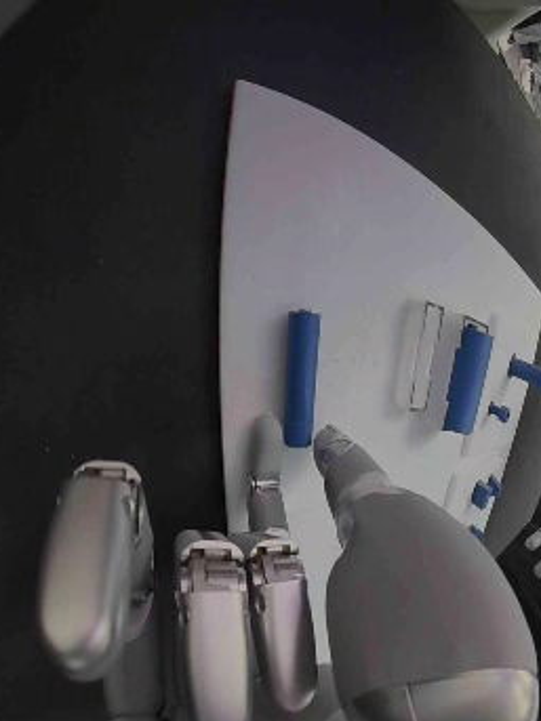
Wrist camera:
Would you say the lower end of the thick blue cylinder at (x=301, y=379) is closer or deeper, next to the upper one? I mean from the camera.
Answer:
Deeper
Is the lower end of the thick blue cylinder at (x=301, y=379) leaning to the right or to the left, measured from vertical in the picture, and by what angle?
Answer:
3° left
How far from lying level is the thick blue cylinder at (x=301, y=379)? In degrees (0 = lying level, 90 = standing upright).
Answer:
1°
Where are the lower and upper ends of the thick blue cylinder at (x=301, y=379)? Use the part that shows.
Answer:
(x=297, y=447) and (x=305, y=310)
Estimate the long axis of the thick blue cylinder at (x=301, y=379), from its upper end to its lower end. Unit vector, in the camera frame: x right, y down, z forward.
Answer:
[-0.04, 0.99, 0.14]
